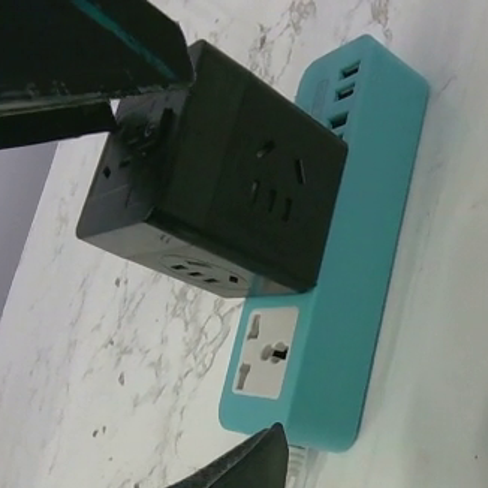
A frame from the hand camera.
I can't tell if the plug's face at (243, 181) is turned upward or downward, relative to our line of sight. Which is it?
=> up
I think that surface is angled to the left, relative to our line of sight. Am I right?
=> nope
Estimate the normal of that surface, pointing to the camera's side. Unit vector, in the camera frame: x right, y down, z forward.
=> (0.52, -0.11, -0.85)
